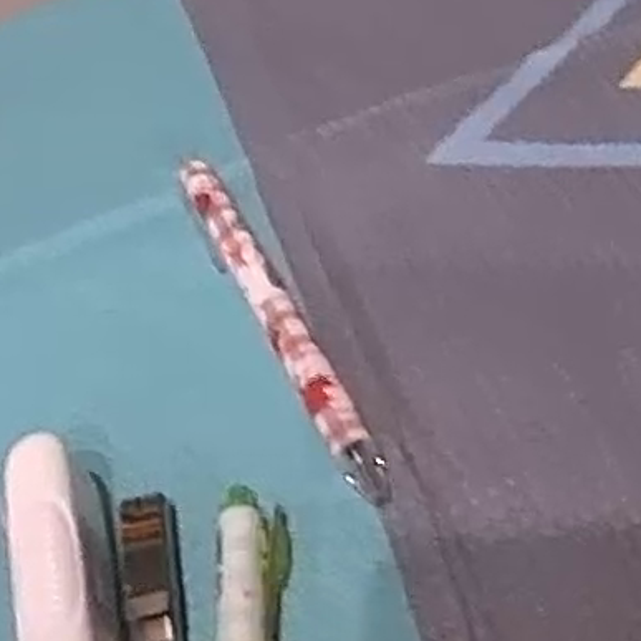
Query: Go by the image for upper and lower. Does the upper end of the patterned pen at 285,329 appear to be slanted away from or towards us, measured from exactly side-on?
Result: Away from us.
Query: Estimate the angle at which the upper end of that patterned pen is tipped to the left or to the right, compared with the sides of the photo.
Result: 30° to the left.
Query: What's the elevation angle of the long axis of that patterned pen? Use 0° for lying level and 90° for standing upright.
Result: 2°.
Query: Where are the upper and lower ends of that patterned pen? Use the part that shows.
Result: 186,161 and 380,500
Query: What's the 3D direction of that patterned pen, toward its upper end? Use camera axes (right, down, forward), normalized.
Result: [-0.38, -0.62, 0.69]
